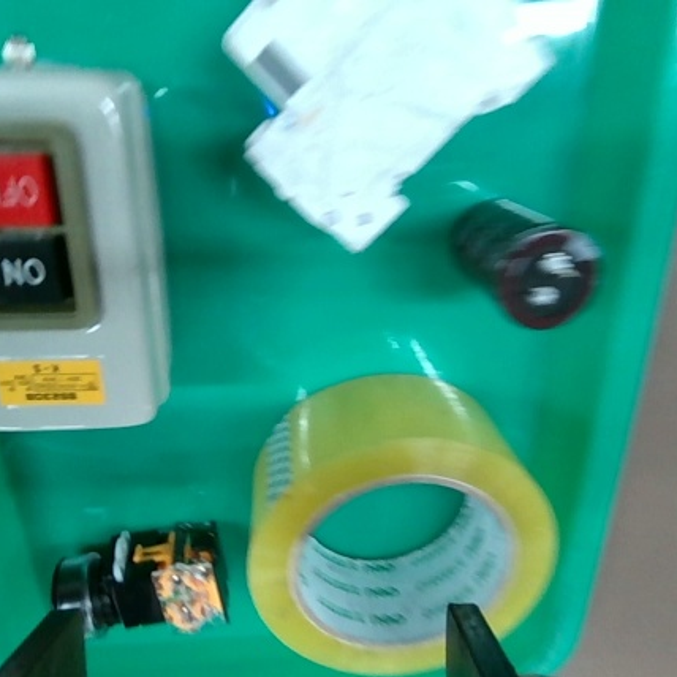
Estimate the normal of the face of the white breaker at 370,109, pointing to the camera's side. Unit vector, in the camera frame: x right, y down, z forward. [0.09, 0.35, -0.93]
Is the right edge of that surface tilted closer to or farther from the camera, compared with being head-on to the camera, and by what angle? farther by 8°
